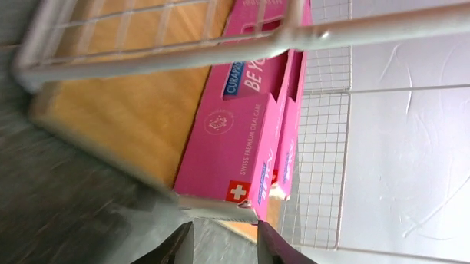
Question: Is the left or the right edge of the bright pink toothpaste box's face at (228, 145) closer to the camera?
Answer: Right.

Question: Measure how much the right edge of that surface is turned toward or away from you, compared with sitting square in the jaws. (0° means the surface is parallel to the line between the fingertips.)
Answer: Toward by 16°.

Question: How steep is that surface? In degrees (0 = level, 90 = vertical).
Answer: 86°.

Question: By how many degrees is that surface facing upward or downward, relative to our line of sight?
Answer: Up by 31°.

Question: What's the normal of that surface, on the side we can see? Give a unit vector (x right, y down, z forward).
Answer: x=-0.26, y=-0.54, z=-0.80

